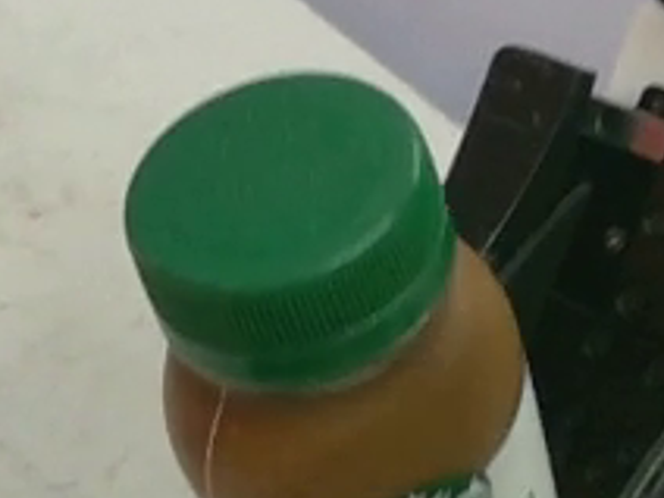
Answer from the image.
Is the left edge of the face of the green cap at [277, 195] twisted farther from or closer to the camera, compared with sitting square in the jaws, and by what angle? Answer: farther by 6 degrees
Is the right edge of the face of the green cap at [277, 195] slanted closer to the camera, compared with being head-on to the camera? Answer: yes
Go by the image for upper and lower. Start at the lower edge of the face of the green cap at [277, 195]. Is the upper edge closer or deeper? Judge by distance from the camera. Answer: deeper
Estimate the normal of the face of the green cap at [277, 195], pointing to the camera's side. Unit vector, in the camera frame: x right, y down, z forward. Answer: [-0.14, -0.62, -0.77]
